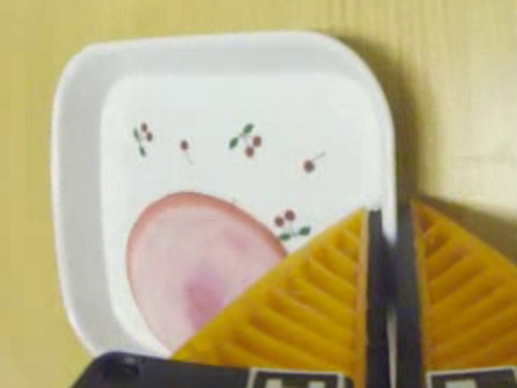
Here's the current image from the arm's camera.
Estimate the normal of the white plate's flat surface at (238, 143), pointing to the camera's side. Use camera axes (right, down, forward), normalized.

x=-0.57, y=0.11, z=-0.81

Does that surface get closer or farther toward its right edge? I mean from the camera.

Closer

